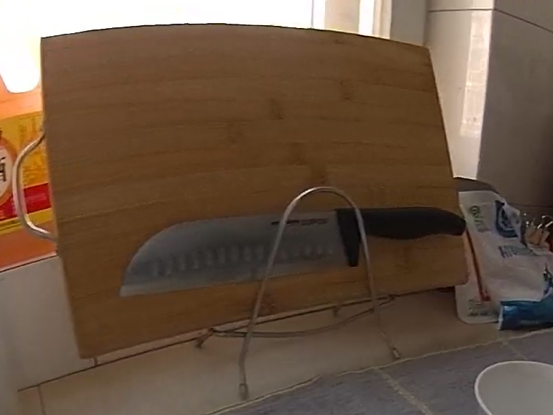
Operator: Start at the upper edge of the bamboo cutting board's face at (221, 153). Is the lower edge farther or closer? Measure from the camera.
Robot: Closer
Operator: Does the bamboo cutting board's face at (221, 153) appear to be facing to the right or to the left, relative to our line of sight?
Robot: Right
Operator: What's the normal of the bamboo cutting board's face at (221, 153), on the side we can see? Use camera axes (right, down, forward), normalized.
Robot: (0.43, -0.21, -0.88)
